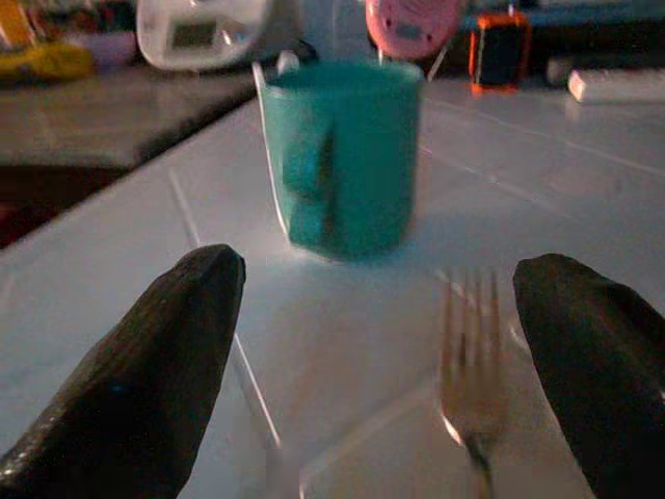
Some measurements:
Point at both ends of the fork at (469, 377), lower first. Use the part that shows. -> (482, 498) and (457, 273)
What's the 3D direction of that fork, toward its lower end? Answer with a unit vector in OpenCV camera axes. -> [-0.18, 0.53, -0.83]
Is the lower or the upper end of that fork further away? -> Upper
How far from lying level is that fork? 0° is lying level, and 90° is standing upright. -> 1°
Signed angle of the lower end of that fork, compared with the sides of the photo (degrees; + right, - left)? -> 6
